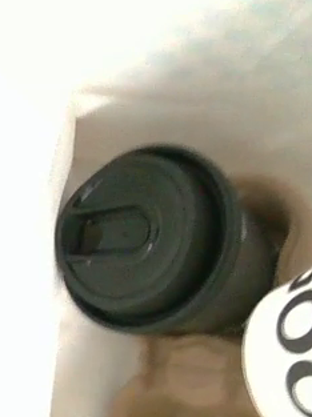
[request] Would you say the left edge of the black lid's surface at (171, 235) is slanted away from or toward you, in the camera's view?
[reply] Away.
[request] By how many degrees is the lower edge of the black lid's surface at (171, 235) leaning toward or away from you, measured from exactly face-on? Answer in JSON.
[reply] {"direction": "toward", "degrees": 15}
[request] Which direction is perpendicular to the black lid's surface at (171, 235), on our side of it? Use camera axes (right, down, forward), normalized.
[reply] [-0.41, -0.28, -0.87]
